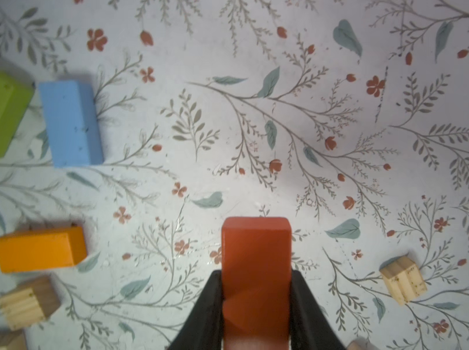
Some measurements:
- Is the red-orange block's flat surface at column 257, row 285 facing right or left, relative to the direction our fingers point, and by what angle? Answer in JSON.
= {"direction": "none", "degrees": 0}
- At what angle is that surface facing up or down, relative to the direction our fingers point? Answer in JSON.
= {"direction": "up", "degrees": 19}
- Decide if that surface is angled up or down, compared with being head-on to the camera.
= Down
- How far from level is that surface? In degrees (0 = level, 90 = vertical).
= 3 degrees
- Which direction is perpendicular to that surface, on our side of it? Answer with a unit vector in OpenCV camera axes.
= [-0.10, 0.16, -0.98]
